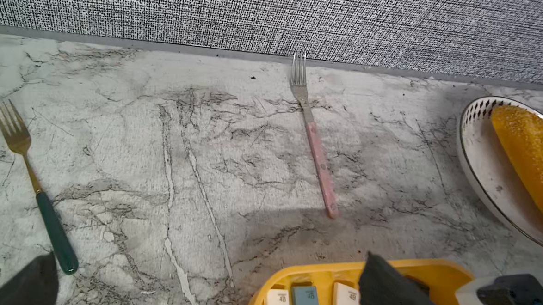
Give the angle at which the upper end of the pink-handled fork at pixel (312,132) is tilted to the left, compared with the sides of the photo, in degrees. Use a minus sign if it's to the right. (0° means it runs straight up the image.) 15
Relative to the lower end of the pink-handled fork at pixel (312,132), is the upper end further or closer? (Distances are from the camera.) further
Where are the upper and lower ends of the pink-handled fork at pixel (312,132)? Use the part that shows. (291,53) and (335,217)
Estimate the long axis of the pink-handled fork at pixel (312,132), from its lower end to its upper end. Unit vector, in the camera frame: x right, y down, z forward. [-0.17, -0.93, 0.33]
